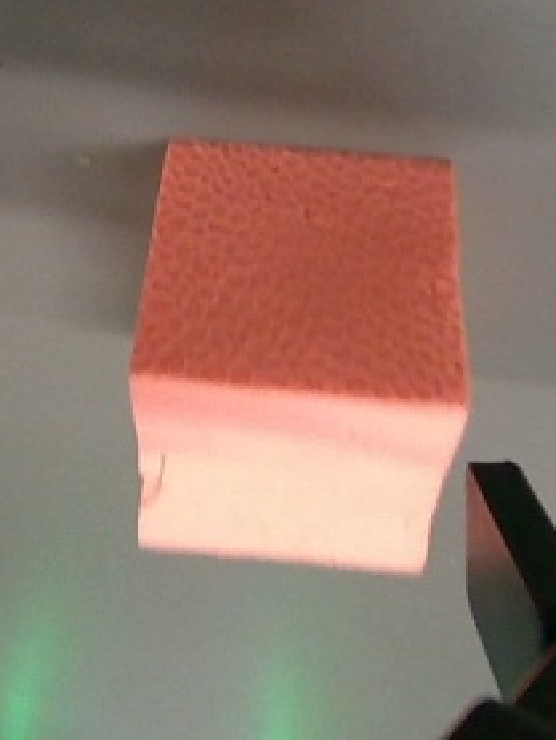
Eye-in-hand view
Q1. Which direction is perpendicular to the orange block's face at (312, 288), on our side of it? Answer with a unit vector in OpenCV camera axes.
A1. [0.05, -0.55, -0.83]

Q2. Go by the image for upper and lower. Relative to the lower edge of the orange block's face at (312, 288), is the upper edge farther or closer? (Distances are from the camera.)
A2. Farther.

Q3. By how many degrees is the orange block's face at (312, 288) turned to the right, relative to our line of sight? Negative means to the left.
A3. 5

